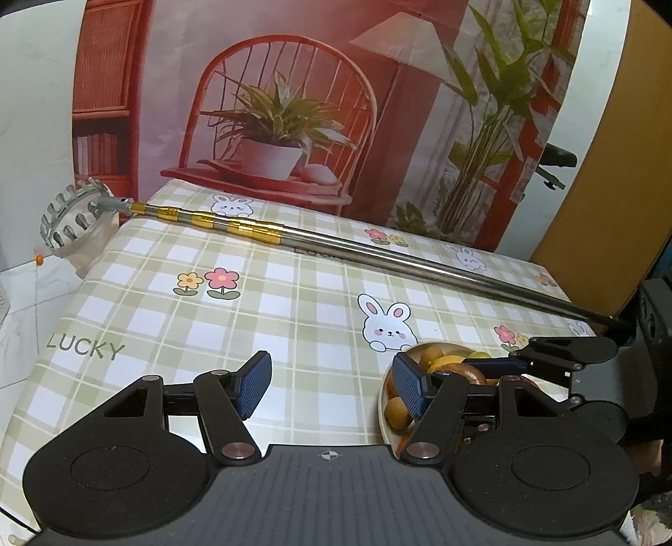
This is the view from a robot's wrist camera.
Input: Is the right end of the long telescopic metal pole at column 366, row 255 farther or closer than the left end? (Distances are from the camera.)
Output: farther
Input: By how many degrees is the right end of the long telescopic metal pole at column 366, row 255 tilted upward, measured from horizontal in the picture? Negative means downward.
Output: -14
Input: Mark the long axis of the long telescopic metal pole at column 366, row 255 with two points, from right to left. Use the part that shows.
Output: column 629, row 329 and column 95, row 201
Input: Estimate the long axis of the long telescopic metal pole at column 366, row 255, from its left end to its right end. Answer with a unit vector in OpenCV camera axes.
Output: x=0.97, y=0.21, z=0.15
